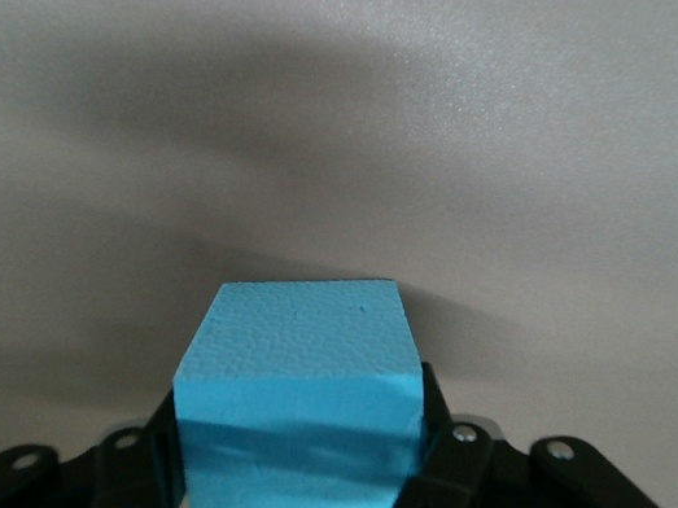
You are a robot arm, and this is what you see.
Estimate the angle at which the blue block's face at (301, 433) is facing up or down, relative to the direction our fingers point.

down by 4°

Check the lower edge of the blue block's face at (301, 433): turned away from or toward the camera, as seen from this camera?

away from the camera

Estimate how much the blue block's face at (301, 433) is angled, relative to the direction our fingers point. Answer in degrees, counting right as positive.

1

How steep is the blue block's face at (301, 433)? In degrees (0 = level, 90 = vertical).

3°

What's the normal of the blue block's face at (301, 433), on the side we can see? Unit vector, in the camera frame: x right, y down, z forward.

(0.02, 0.28, -0.96)

